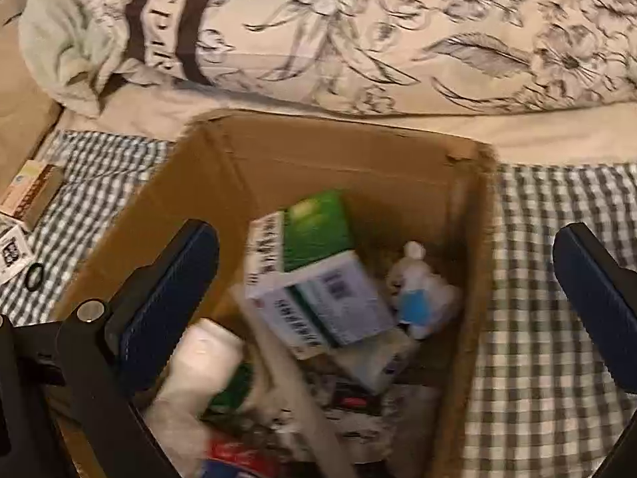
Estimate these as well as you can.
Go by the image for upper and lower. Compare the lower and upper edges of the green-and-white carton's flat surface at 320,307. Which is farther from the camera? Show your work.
Normal (right, down, forward): (0.07, 0.54, -0.84)
Result: lower
